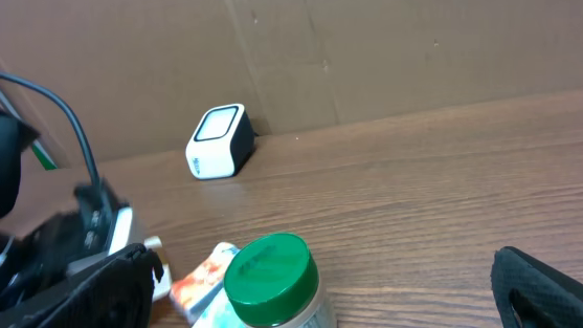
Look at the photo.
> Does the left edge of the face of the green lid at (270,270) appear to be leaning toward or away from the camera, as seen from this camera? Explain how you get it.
Normal (right, down, forward): (-0.30, -0.84, -0.45)
Result: Away
